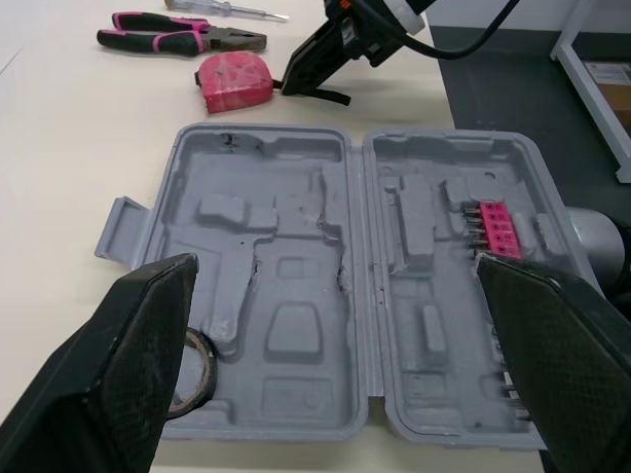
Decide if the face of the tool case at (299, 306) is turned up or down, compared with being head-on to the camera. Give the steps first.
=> Normal (right, down, forward): (0.01, -0.57, -0.82)
Result: Up
